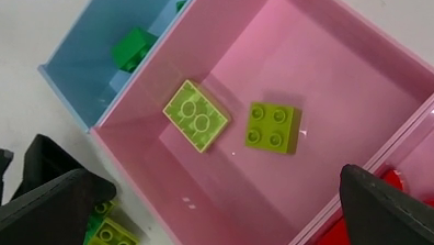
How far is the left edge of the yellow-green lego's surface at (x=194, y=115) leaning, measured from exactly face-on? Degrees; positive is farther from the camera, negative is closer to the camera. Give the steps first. Normal (right, down, forward): [-0.41, -0.08, -0.91]
Result: 27
